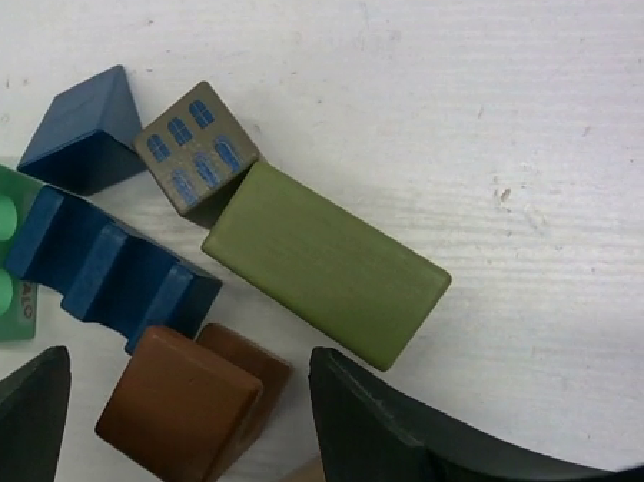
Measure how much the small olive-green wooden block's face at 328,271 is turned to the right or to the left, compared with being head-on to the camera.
3 deg to the left
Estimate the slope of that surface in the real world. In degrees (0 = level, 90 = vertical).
1 deg
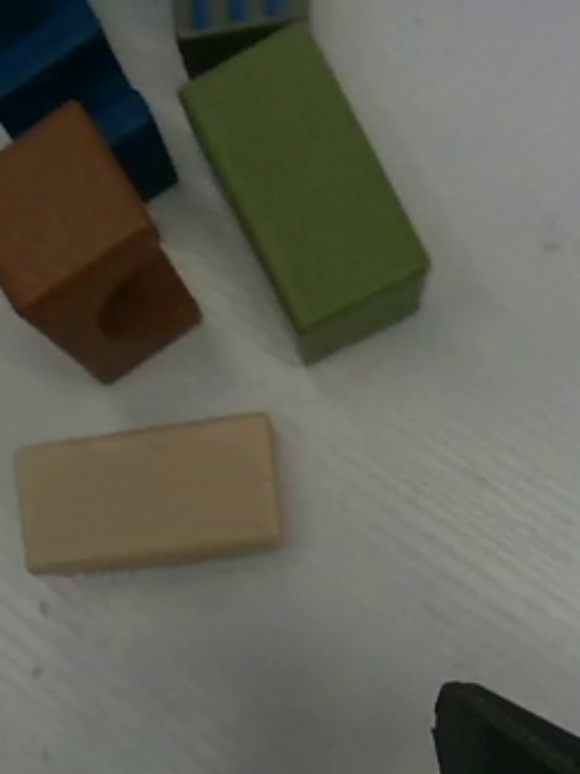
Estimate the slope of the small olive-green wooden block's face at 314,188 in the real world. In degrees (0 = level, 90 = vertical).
1 deg
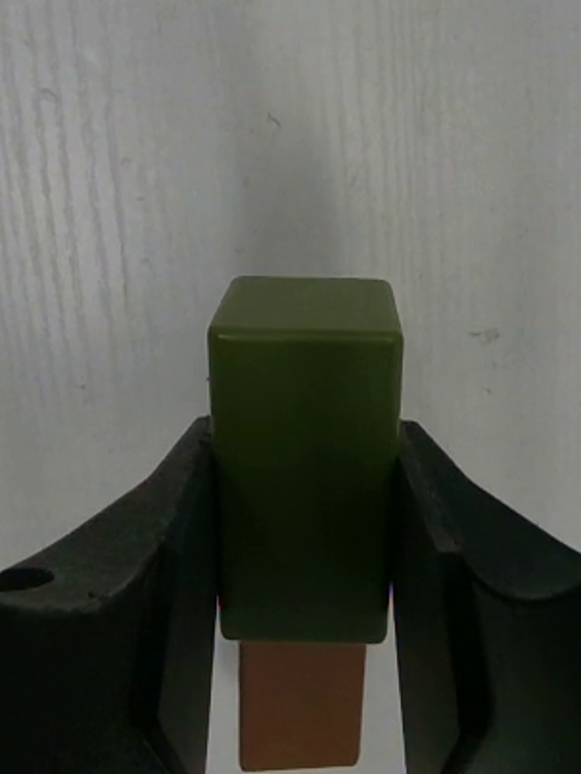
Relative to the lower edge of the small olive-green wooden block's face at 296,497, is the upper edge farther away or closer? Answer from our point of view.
closer
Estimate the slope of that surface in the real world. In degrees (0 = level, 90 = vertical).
6 deg
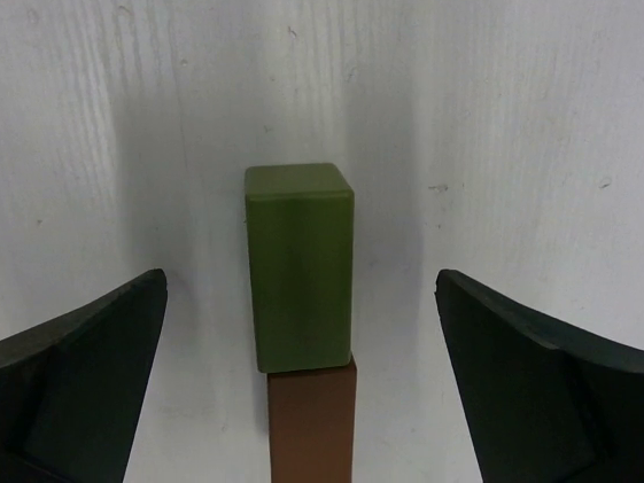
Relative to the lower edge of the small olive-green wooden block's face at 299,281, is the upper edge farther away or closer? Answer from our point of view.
closer
